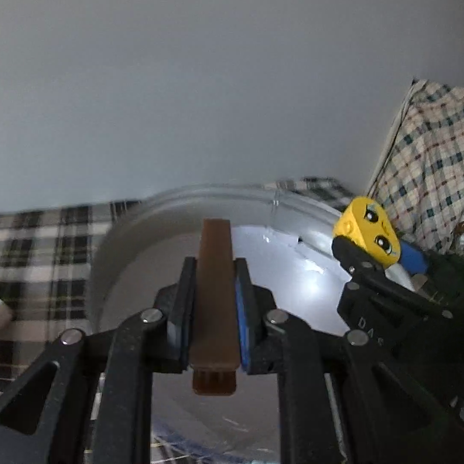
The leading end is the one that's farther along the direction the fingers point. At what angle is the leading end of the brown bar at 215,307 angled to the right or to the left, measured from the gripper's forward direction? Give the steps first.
Ends: upper 217,219; lower 213,395
Axis, lower to upper (right, down, forward): [-0.04, -0.58, 0.81]
Fingers: [-0.07, -0.38, 0.92]
Result: To the right by 2°.

